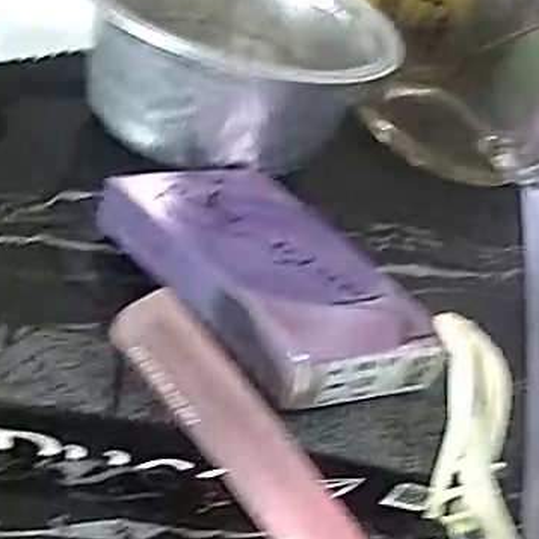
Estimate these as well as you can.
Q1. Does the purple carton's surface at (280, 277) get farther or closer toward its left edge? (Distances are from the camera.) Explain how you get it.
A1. Normal (right, down, forward): (0.26, -0.84, -0.47)
Result: closer

